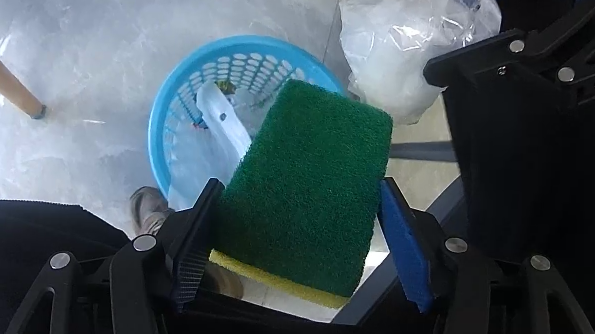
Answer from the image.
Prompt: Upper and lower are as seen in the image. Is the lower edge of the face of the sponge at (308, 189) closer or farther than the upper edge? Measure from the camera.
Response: Closer.

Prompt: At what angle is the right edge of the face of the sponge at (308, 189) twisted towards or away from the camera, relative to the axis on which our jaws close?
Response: Away from the camera by 7°.

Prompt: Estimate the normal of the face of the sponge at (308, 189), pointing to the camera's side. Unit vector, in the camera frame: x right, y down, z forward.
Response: (0.12, -0.50, -0.86)

